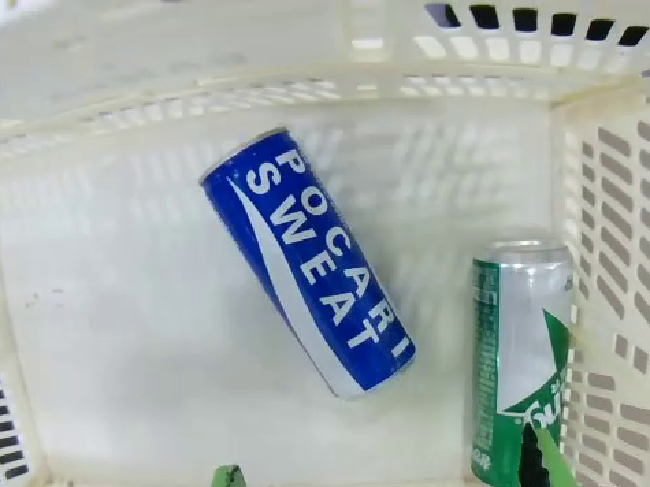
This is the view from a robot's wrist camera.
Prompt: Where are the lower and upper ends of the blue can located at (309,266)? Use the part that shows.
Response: (379,384) and (239,147)

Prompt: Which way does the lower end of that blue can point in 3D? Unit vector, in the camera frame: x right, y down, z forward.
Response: [0.50, 0.86, 0.08]

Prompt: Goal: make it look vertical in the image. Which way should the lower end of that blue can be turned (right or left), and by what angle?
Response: turn it left by 31 deg

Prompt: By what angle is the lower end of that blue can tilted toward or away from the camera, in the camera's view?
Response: away from the camera by 6 deg

